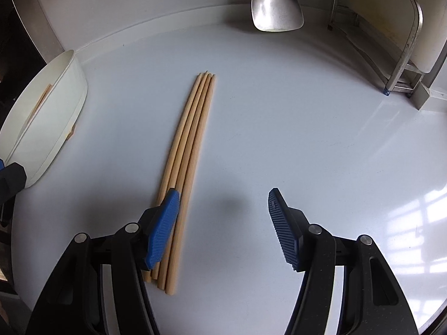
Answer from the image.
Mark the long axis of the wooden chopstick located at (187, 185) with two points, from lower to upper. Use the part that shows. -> (168, 294) and (214, 75)
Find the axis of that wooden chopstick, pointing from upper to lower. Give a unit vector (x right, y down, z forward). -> (-0.13, 0.91, -0.39)
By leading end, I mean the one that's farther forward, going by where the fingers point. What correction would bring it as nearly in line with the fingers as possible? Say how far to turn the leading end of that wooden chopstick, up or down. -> Turn it 46° down.
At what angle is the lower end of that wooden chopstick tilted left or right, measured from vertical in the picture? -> 12° left.
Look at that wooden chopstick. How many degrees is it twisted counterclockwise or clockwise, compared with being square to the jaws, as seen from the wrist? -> 10° clockwise.
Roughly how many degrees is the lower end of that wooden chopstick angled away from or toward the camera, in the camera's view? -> 23° toward.
